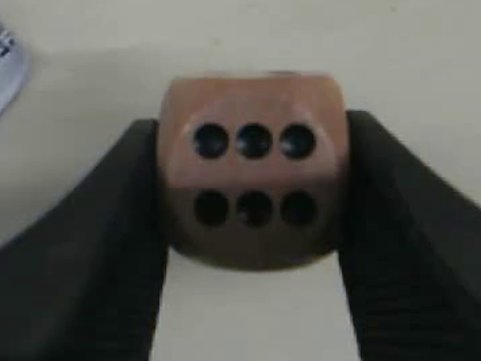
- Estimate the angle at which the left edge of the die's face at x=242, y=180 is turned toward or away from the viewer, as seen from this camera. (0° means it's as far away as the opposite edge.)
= 5° toward the viewer.
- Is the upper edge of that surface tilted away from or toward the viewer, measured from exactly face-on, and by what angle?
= 21° toward the viewer.
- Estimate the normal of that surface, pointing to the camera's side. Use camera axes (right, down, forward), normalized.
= x=0.07, y=0.36, z=-0.93
